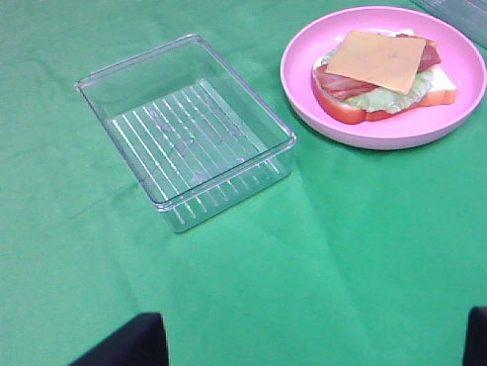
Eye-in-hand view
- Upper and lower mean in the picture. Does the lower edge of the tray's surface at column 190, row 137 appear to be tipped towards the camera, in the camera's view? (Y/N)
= Y
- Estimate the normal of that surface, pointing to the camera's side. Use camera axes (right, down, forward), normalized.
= x=-0.14, y=-0.64, z=-0.76
